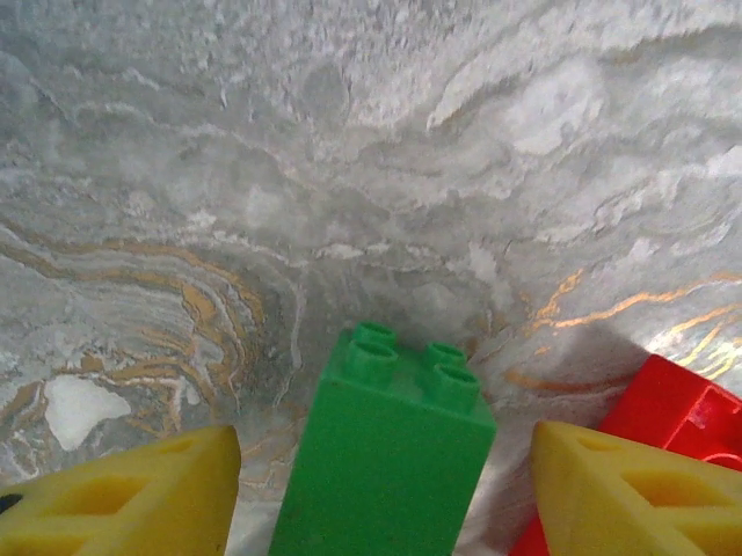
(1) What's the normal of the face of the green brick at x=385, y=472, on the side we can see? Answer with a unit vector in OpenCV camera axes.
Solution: x=-0.01, y=0.12, z=-0.99
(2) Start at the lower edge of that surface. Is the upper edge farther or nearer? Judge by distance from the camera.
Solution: nearer
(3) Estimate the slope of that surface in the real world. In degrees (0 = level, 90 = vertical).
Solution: 2°
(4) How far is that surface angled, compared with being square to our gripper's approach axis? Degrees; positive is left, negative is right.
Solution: -1
